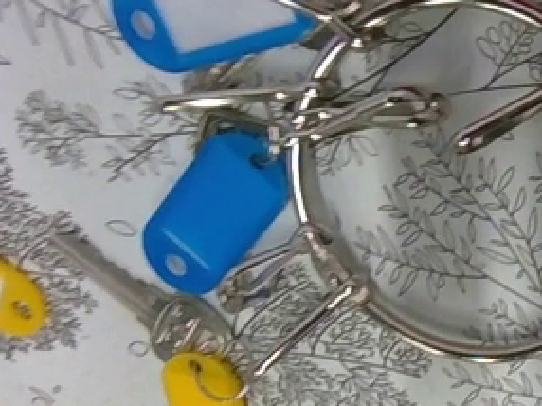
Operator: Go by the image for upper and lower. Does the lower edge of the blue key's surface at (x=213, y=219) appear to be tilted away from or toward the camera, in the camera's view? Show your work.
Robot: Normal (right, down, forward): (-0.51, 0.30, -0.81)
Result: Away
